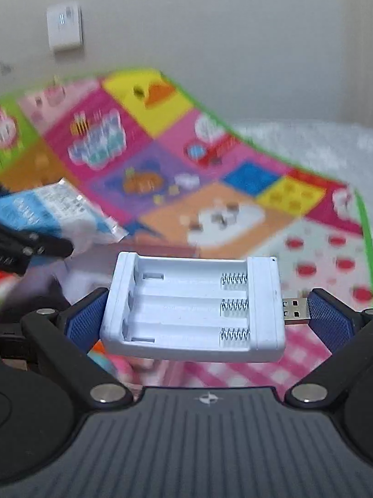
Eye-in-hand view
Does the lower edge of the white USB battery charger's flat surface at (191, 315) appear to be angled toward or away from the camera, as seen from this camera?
Toward
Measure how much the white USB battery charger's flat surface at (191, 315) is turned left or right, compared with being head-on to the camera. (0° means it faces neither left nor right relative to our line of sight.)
Left by 2 deg
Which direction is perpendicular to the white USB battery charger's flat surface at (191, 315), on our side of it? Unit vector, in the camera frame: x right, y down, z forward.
[-0.03, -0.61, -0.79]
